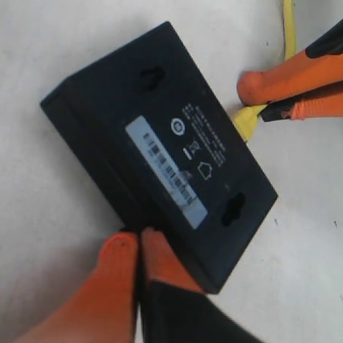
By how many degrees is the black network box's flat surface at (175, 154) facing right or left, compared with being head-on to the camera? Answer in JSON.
{"direction": "right", "degrees": 42}

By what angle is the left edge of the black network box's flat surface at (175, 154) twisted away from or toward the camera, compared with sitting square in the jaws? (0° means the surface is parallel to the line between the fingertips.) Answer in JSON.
{"direction": "toward", "degrees": 35}

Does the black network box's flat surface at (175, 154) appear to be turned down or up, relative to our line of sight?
up

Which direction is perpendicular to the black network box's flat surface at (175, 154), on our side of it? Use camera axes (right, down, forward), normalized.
[0.64, -0.20, -0.74]

